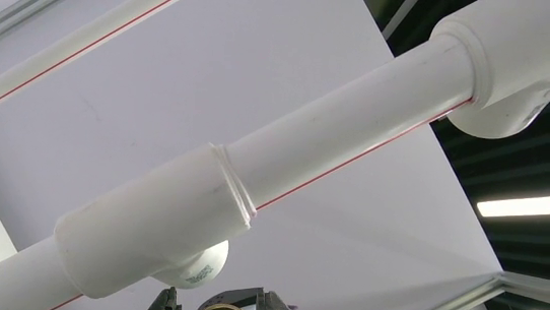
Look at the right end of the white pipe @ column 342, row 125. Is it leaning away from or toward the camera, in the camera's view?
Away.
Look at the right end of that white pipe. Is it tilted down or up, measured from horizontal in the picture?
Up.
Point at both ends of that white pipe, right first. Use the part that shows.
column 468, row 54 and column 241, row 182
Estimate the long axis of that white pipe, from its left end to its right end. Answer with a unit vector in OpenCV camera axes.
[0.87, -0.48, 0.14]
